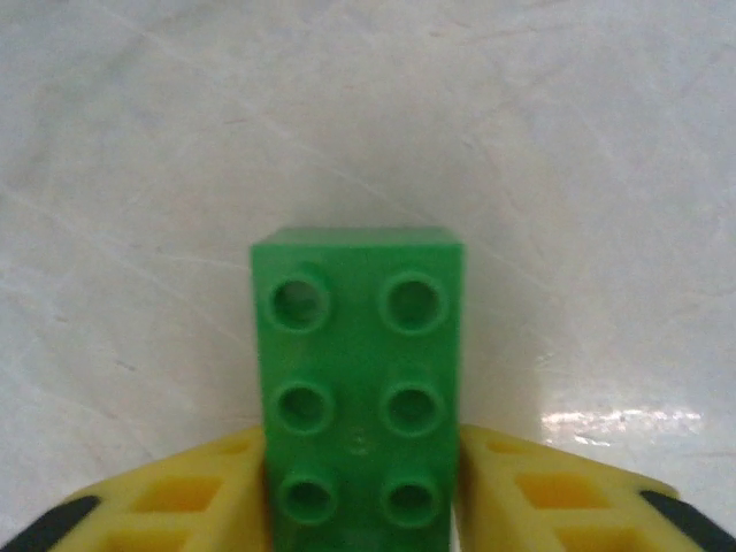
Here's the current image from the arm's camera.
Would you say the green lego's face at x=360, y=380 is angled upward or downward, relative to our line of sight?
down
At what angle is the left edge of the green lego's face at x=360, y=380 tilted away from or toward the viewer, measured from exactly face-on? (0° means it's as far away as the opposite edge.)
2 degrees away
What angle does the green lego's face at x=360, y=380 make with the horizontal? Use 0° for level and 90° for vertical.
1 degree
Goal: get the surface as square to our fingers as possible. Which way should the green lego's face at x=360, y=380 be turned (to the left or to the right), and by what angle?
turn it 2 degrees right
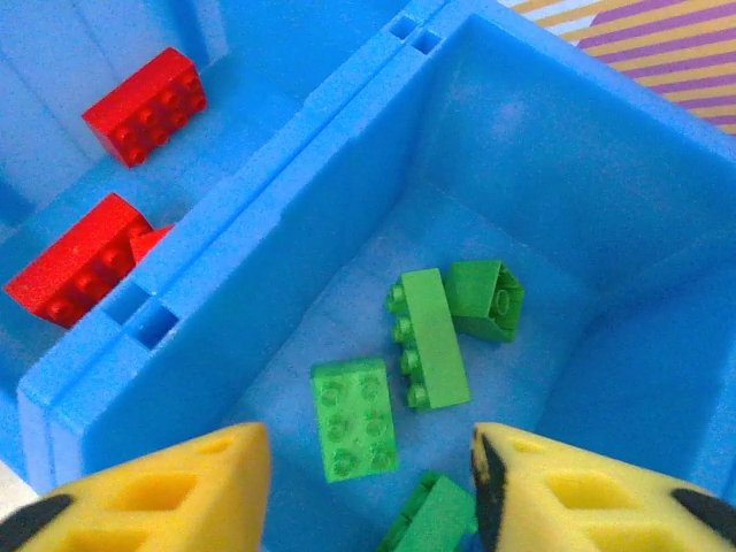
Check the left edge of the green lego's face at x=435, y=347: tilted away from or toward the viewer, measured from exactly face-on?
toward
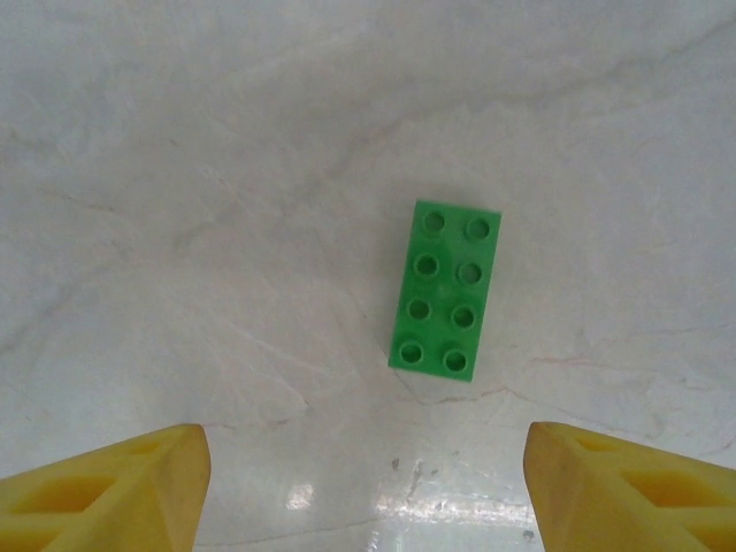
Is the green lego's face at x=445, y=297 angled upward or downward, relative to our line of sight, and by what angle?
5 degrees down
